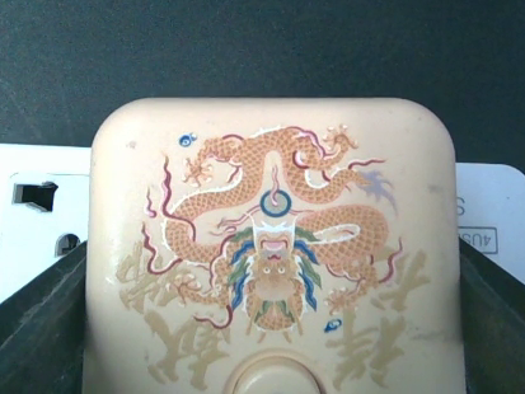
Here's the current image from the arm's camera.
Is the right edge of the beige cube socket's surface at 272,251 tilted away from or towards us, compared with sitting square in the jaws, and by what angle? away by 4 deg
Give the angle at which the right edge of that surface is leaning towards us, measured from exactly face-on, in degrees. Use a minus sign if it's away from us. -4
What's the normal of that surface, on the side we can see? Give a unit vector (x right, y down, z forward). x=0.05, y=0.04, z=-1.00
